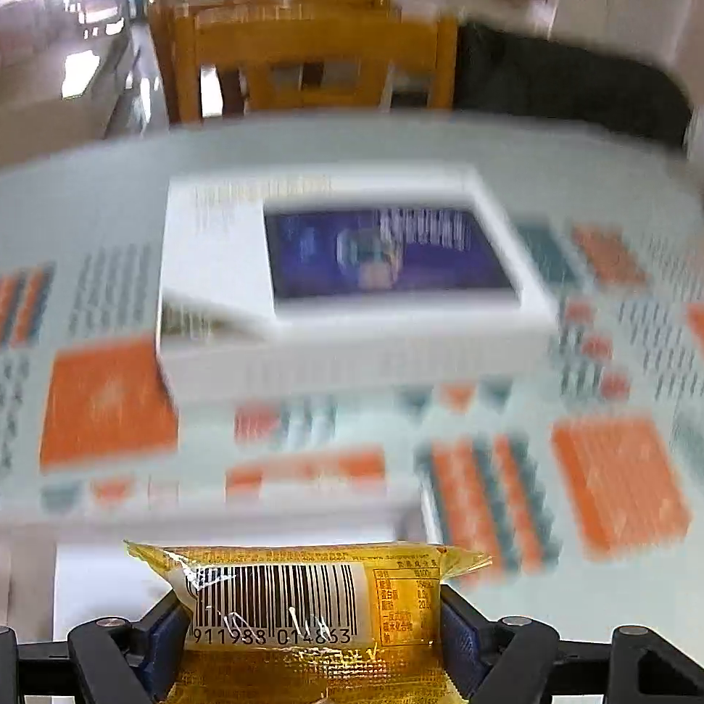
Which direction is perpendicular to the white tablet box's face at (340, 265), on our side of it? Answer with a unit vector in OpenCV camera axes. x=0.08, y=-0.62, z=-0.78
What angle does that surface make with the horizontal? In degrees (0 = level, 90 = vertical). 0 degrees
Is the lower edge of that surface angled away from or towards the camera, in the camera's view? towards the camera
